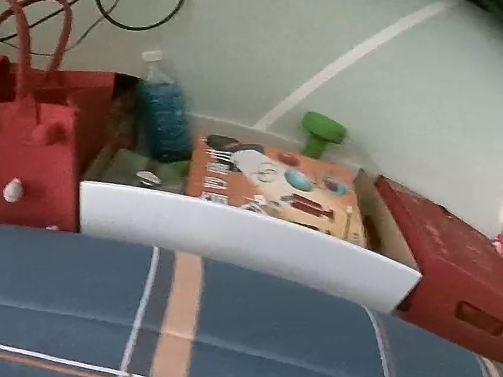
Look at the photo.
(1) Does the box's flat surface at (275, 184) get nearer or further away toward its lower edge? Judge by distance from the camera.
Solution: Nearer.
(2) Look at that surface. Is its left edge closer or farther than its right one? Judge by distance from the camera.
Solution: Closer.
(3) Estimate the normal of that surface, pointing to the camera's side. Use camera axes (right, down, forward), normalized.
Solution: x=0.27, y=-0.68, z=-0.68
